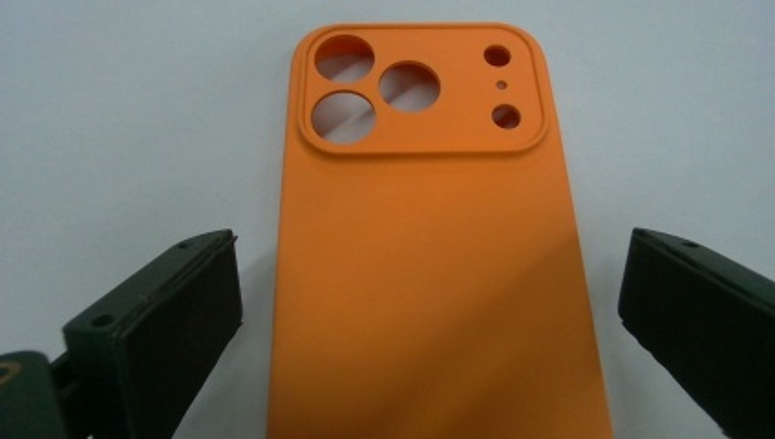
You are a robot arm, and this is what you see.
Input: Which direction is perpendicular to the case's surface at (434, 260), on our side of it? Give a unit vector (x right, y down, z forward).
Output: (0.02, -0.31, -0.95)
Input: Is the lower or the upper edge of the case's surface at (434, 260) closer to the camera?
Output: the lower edge
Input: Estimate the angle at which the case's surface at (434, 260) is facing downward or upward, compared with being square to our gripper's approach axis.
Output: 35° upward
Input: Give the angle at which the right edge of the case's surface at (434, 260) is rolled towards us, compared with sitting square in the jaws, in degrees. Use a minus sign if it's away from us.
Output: -1
